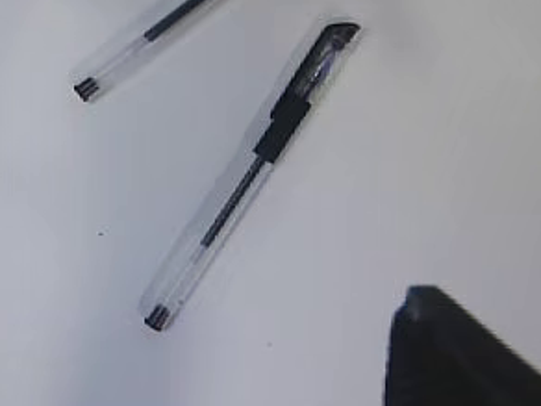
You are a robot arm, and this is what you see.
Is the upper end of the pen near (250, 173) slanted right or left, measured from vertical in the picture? Right.
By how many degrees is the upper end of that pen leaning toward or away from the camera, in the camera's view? 0 degrees.
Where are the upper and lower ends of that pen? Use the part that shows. (352, 22) and (148, 325)
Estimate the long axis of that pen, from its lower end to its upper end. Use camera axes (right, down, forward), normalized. [0.56, -0.83, -0.02]
